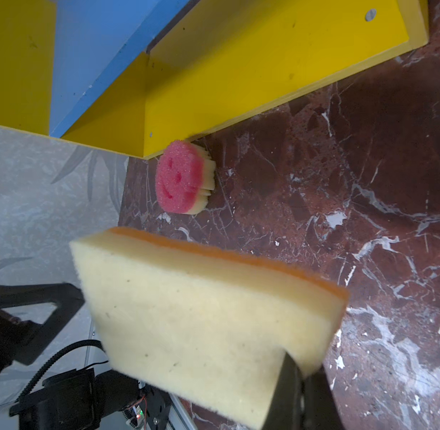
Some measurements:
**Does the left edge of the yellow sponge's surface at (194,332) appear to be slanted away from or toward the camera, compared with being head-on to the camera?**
away

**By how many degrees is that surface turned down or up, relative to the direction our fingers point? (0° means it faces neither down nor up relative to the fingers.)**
up by 8 degrees

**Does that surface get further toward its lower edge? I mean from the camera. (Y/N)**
Y

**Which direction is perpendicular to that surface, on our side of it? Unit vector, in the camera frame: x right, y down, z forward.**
x=-0.57, y=0.31, z=-0.76

